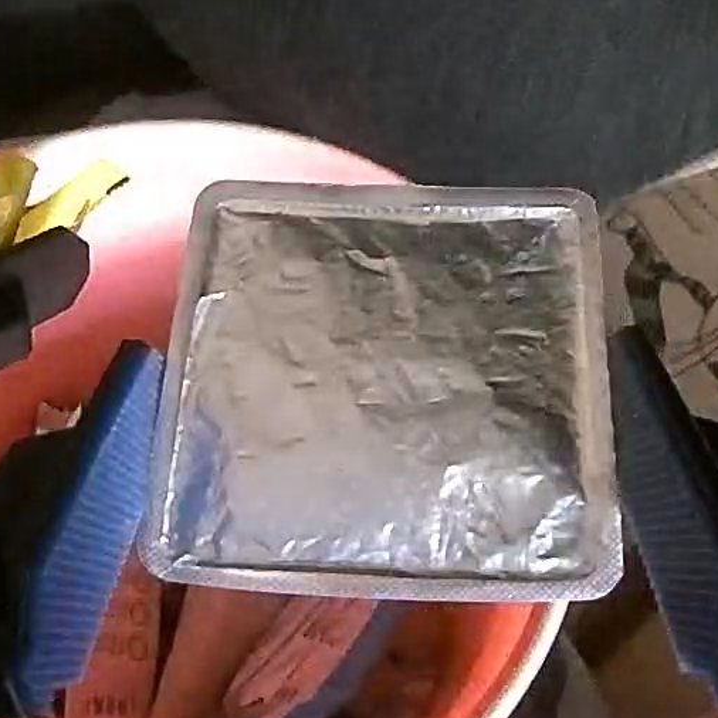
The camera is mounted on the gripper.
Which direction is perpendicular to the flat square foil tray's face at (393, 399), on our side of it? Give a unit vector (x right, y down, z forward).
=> [-0.07, -0.39, -0.92]
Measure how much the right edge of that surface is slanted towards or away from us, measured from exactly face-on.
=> 2° towards us.
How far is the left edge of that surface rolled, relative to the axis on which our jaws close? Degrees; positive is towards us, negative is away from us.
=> -3
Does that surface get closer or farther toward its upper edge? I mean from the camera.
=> Farther.
